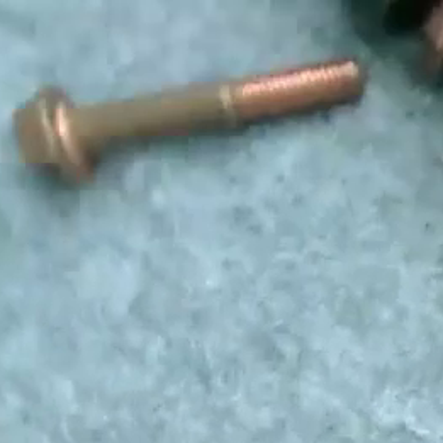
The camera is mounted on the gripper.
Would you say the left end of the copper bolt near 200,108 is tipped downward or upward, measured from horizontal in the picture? Down.
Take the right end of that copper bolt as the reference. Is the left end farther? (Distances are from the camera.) Yes.
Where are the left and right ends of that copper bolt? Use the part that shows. 17,144 and 364,77
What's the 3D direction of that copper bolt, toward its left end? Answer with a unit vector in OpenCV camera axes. (-0.94, 0.24, 0.25)
